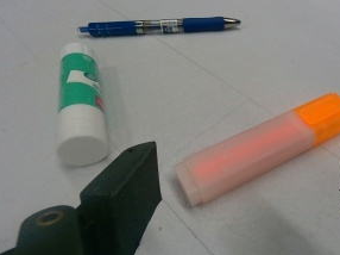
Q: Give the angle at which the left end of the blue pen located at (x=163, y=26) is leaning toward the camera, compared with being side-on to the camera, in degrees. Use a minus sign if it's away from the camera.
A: -7
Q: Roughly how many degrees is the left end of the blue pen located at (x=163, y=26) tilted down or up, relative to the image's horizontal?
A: down by 3 degrees
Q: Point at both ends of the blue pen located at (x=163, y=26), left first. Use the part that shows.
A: (x=79, y=30) and (x=239, y=22)
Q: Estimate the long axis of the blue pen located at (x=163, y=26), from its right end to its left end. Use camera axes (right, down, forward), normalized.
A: x=-0.99, y=0.08, z=0.14
